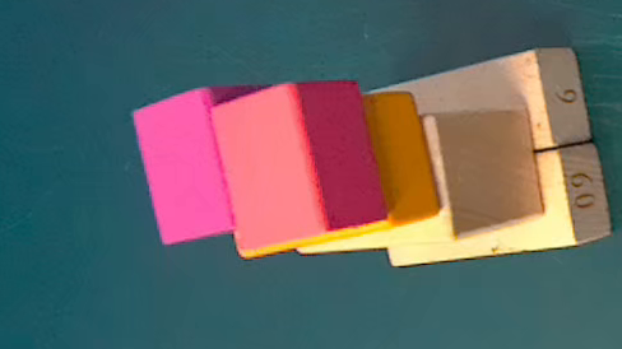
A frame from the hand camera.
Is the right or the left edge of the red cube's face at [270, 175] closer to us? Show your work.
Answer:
Normal (right, down, forward): (-0.84, 0.11, -0.53)
Result: right
